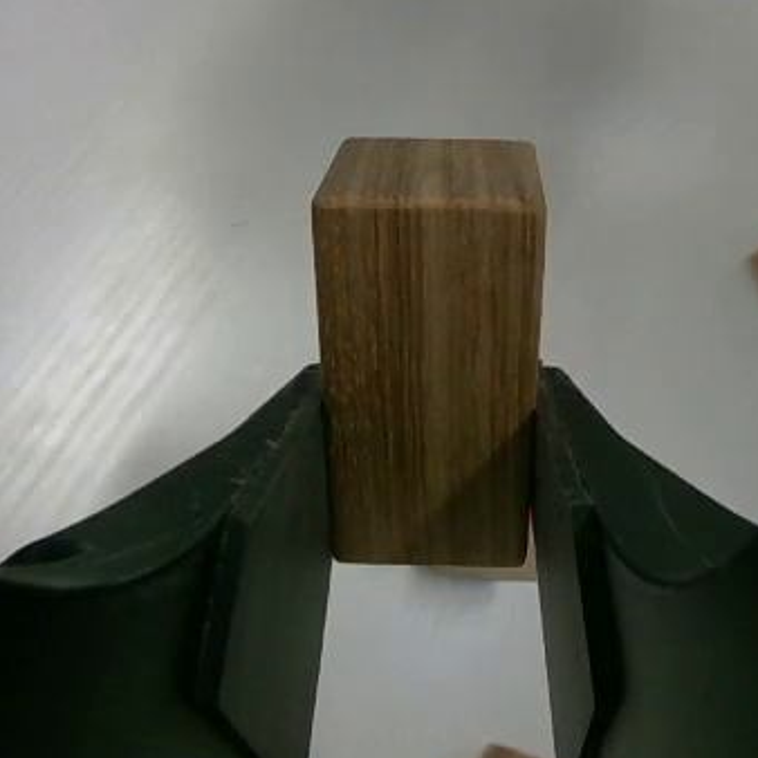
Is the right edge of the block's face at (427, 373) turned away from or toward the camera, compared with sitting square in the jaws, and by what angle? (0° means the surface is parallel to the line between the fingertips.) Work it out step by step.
Normal (right, down, forward): [-0.09, 0.51, -0.86]
Line between the fingertips: [0.99, 0.00, -0.10]
Result: 0 degrees.
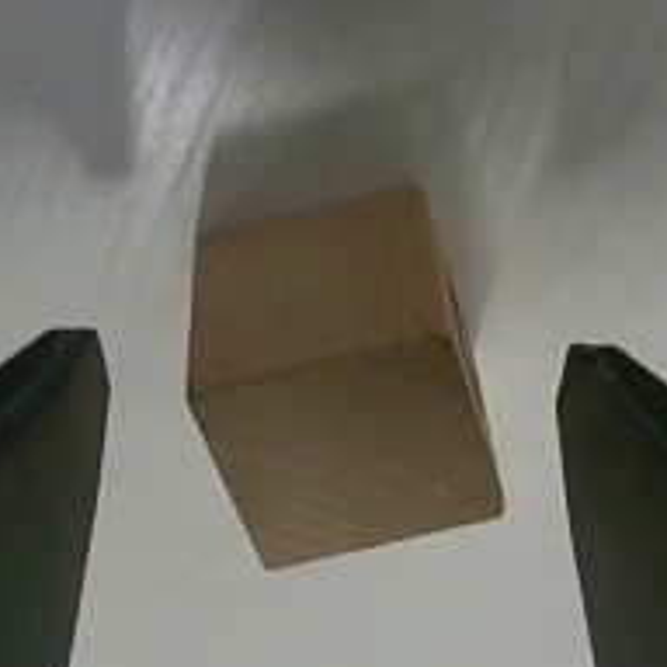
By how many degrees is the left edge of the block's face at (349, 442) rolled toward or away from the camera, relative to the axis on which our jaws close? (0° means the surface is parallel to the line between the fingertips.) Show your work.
Normal (right, down, forward): [0.11, 0.58, -0.81]
Line between the fingertips: [1.00, -0.01, 0.00]
Result: Toward by 6 degrees.
